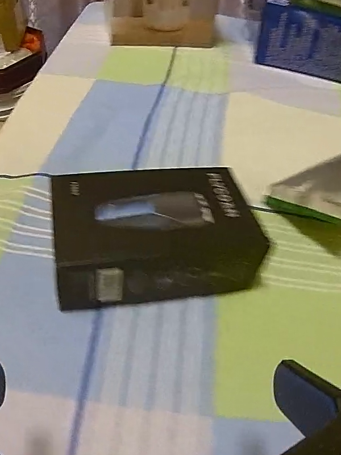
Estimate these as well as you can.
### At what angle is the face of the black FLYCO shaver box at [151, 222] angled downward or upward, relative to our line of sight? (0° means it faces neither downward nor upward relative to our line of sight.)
44° up

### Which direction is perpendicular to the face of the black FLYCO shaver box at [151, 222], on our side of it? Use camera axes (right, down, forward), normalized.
(0.12, -0.68, -0.72)

